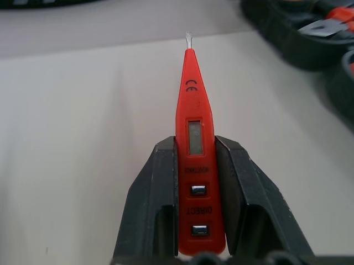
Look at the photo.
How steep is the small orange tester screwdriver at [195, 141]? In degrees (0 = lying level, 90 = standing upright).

7°

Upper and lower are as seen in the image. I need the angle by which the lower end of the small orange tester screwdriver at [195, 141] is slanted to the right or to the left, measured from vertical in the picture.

Right by 4°

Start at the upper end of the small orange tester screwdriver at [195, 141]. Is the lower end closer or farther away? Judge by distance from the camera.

Closer

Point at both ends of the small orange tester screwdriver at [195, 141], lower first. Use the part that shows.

[202, 255] and [188, 32]

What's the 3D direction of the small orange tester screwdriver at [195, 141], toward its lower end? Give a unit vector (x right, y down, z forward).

(0.01, 0.87, -0.50)

